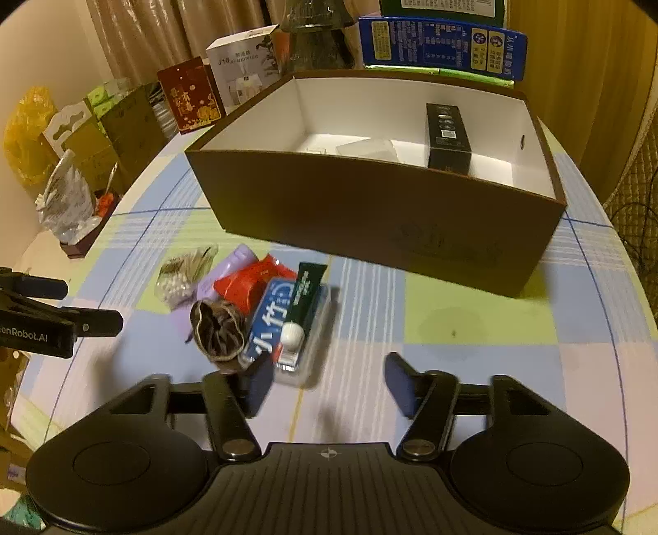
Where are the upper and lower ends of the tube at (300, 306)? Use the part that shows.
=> (313, 261) and (286, 351)
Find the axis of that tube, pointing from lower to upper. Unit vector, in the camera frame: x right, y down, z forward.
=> x=0.18, y=-0.72, z=0.67
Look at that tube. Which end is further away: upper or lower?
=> upper
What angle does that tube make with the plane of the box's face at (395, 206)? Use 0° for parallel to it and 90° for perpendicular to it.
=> 76 degrees
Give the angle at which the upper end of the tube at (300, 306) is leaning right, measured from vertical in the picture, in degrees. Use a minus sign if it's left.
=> 17
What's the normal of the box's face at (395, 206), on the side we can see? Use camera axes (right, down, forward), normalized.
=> x=-0.38, y=0.76, z=-0.53
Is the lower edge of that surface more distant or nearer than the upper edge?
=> more distant
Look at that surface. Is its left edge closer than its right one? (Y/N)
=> N
